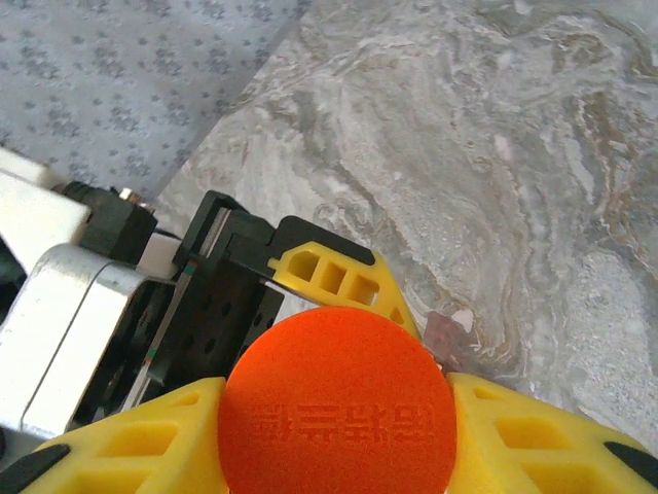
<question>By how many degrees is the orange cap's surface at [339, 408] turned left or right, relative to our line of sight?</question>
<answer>0°</answer>
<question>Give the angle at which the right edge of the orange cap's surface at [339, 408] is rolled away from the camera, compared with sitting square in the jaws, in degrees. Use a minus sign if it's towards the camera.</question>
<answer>0</answer>
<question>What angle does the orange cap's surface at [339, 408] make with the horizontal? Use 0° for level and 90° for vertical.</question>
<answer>30°</answer>
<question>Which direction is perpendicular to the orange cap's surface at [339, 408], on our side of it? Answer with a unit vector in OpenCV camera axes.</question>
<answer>(-0.02, -0.25, -0.97)</answer>
